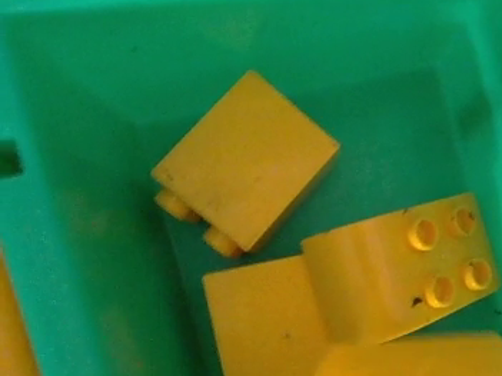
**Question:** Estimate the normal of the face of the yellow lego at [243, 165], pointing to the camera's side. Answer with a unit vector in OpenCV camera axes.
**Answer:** [-0.08, -0.13, -0.99]

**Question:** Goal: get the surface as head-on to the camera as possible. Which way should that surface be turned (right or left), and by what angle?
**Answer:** Turn it right by 5 degrees.

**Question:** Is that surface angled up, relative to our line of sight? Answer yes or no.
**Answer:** Yes.

